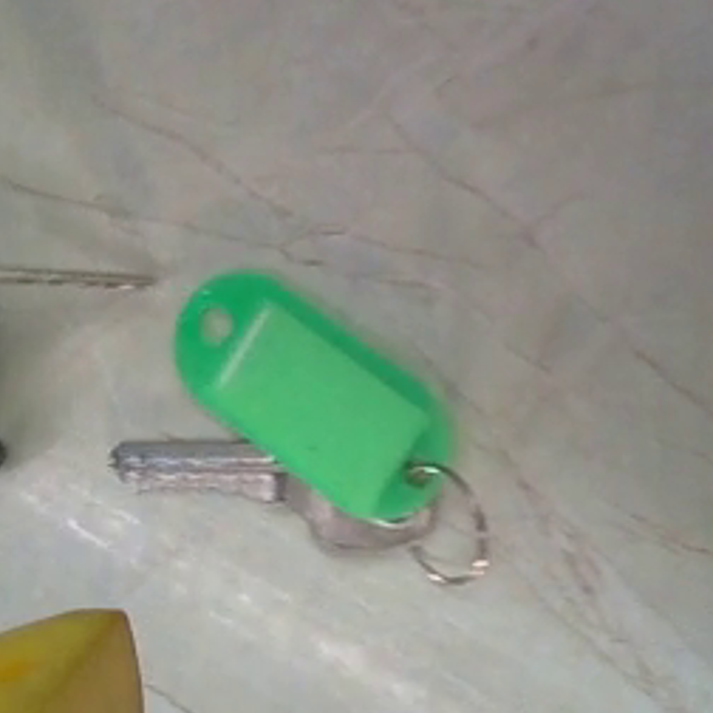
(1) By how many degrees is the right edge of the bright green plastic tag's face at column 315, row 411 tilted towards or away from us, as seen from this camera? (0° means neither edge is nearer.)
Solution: Towards by 21°
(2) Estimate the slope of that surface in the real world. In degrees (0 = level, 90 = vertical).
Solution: 5°
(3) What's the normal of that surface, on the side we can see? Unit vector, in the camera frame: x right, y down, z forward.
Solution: (-0.33, -0.03, -0.94)
